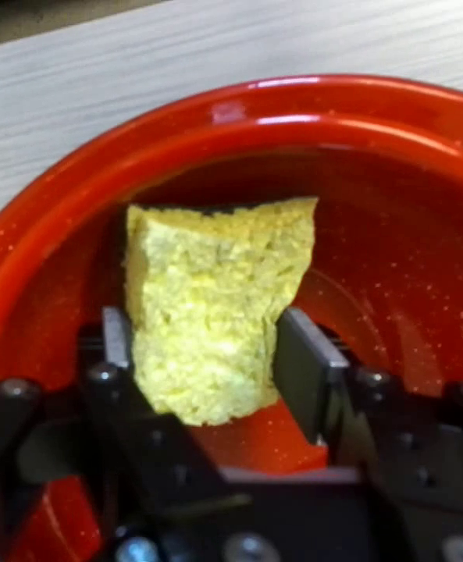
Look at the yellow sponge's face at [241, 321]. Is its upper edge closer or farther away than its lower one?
Closer.
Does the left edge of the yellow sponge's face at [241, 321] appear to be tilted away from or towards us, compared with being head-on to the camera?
Towards.
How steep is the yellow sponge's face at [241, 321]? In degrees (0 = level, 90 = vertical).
15 deg.
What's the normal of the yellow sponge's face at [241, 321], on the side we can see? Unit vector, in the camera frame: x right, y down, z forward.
[0.35, 0.28, -0.90]
